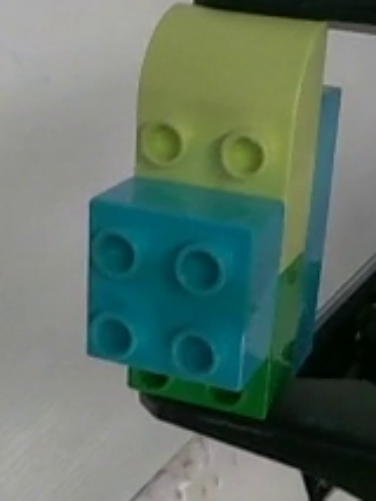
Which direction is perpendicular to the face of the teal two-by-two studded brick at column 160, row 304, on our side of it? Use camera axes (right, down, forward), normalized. x=-0.30, y=0.22, z=-0.93
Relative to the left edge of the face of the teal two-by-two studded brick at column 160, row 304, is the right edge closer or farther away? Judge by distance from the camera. Closer.
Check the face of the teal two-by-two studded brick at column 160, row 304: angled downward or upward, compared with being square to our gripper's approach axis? Up.
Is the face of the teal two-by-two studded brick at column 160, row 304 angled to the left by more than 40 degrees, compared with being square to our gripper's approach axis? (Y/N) N
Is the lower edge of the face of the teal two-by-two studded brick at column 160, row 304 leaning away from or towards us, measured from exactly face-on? Away.
